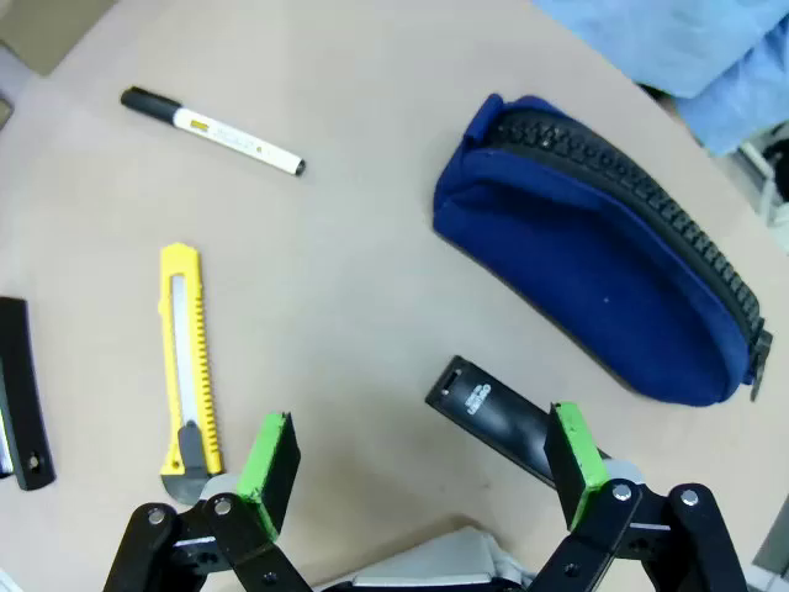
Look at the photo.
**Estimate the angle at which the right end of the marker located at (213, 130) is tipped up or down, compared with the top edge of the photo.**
down by 23°

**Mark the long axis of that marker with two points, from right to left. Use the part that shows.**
(303, 171) and (122, 93)

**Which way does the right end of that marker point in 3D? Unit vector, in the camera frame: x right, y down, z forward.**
x=0.89, y=0.43, z=0.12

